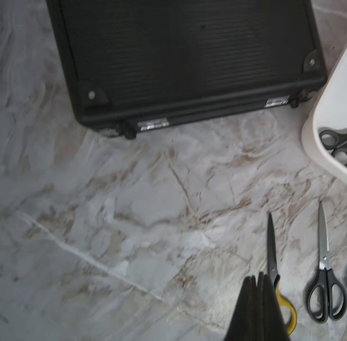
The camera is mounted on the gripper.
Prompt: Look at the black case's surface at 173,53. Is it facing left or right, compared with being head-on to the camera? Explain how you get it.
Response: Normal (right, down, forward): [-0.19, 0.00, -0.98]
Result: left

